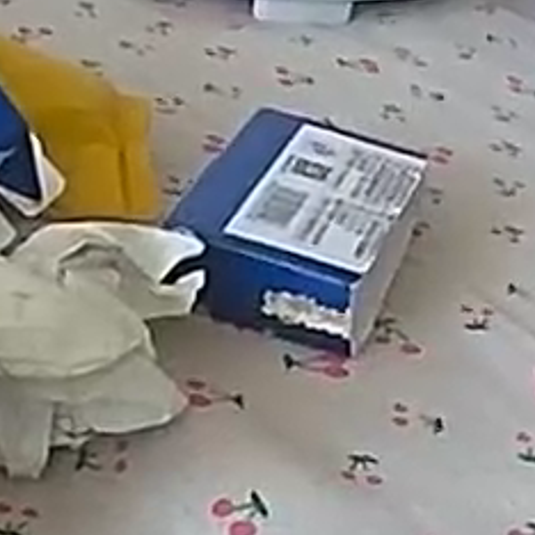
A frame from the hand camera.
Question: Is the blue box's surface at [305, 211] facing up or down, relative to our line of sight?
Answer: up

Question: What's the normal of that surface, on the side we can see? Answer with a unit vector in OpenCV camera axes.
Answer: (0.14, -0.85, -0.51)

